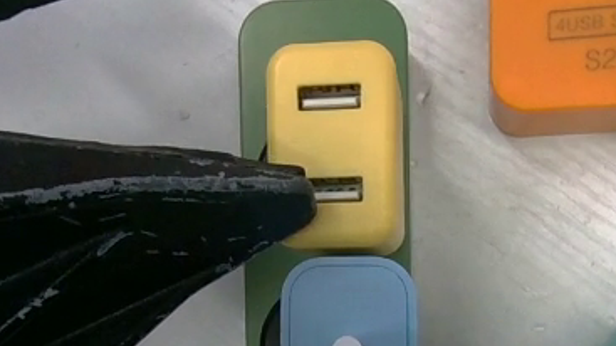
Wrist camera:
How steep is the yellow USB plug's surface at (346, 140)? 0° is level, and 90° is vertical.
7°.
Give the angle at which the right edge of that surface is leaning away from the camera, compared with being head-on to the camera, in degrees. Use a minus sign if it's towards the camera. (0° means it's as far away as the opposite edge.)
-7
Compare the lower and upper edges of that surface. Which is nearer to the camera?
Lower.
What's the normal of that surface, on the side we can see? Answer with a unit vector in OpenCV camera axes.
x=-0.17, y=-0.16, z=-0.97
